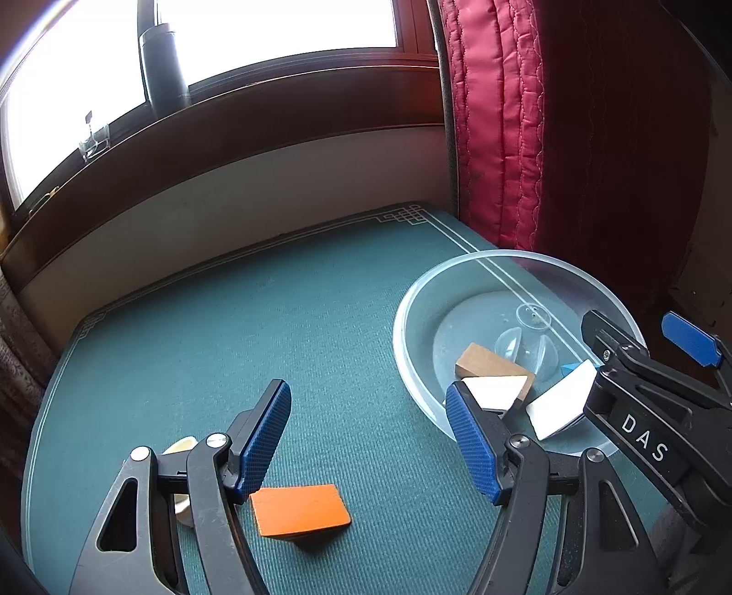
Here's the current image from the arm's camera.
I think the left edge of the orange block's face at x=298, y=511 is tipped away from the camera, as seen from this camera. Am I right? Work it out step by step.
Normal (right, down, forward): (0.51, -0.83, -0.22)
Result: Nope.
